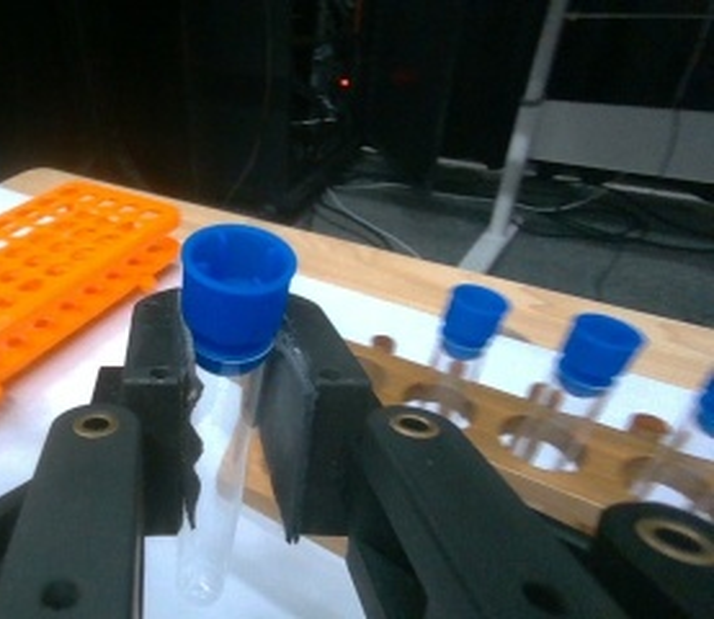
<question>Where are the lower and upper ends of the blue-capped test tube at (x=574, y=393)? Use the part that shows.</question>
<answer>(x=533, y=463) and (x=617, y=320)</answer>
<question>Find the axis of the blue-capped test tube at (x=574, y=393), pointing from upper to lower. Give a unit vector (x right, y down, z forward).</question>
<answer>[-0.19, 0.82, 0.55]</answer>
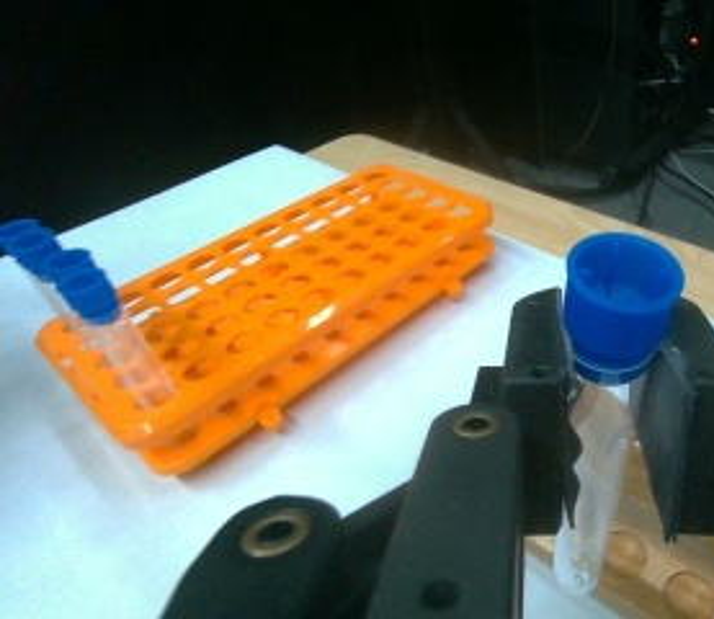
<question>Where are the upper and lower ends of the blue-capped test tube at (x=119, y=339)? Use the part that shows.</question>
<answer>(x=75, y=272) and (x=160, y=402)</answer>
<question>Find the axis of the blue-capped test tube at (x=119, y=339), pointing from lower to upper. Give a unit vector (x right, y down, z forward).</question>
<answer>[-0.17, -0.74, -0.65]</answer>
